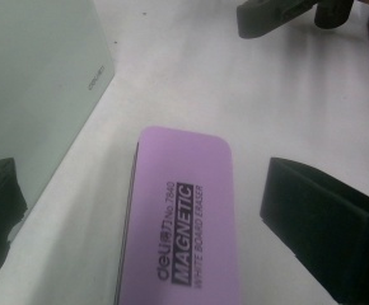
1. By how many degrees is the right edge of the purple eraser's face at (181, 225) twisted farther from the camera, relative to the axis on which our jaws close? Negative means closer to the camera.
5
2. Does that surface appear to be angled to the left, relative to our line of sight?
no
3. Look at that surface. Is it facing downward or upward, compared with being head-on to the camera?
up
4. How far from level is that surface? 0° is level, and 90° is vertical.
0°
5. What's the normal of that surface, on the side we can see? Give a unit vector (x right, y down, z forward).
[0.31, -0.47, -0.83]
